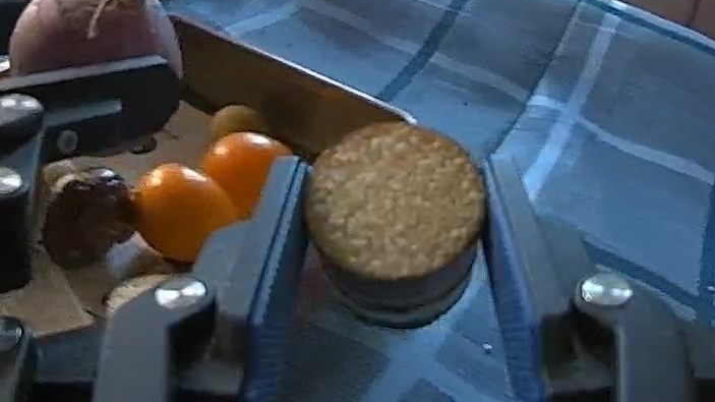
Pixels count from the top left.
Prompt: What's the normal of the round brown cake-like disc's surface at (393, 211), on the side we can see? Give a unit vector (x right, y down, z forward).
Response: (-0.10, -0.47, -0.87)

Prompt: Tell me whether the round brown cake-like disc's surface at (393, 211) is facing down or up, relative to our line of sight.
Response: Up

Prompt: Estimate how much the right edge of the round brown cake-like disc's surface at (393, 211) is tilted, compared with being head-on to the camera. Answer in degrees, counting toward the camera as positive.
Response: 3

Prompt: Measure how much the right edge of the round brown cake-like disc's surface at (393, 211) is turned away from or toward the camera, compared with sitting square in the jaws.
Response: Toward by 4°

